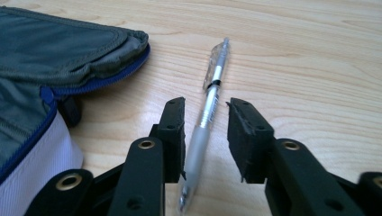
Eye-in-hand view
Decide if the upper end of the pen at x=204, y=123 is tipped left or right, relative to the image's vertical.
Right.
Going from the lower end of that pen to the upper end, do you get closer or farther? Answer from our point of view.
Farther.
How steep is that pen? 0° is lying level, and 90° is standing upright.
1 degree.
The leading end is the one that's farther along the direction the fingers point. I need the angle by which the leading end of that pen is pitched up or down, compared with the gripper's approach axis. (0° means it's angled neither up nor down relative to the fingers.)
Up by 43 degrees.
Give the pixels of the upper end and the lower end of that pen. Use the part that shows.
x=224, y=37 and x=182, y=214
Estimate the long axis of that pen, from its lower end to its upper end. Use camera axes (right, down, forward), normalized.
x=0.24, y=-0.85, z=0.47
